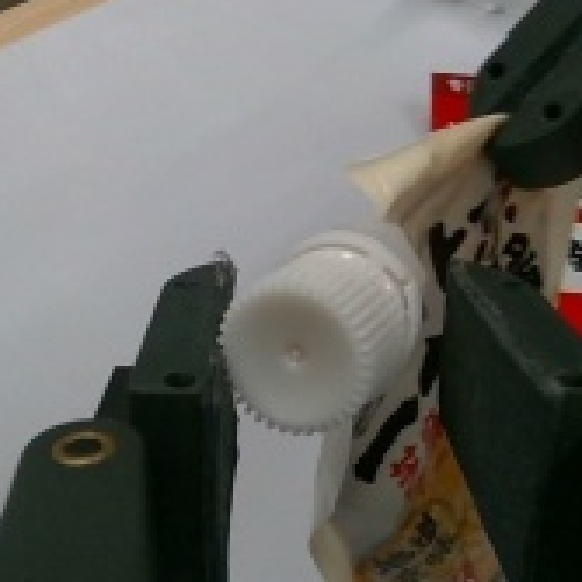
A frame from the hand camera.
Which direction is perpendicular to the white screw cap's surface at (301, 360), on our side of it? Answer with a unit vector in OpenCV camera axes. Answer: x=-0.13, y=0.30, z=-0.94
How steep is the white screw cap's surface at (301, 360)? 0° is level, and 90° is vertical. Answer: 64 degrees
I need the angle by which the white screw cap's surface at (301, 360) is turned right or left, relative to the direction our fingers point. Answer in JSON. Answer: {"direction": "left", "degrees": 10}
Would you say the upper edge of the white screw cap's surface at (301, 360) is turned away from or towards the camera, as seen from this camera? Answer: towards
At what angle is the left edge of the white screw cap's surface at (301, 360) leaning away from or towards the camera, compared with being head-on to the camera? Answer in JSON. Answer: {"direction": "away", "degrees": 8}
